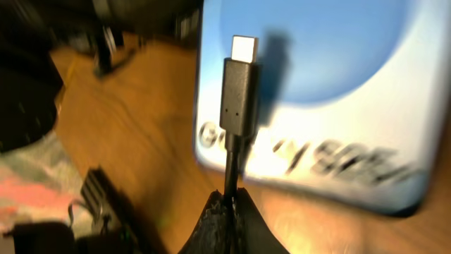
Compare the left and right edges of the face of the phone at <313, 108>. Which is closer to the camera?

The right edge.

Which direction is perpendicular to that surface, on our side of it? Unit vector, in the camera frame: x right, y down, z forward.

(-0.53, 0.02, -0.85)

